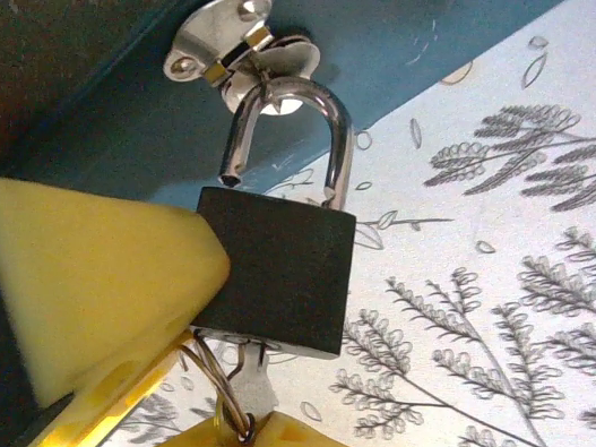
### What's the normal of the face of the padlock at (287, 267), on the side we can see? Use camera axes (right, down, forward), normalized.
[0.21, -0.34, -0.91]

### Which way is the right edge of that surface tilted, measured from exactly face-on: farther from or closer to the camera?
farther from the camera

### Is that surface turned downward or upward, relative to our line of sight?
upward

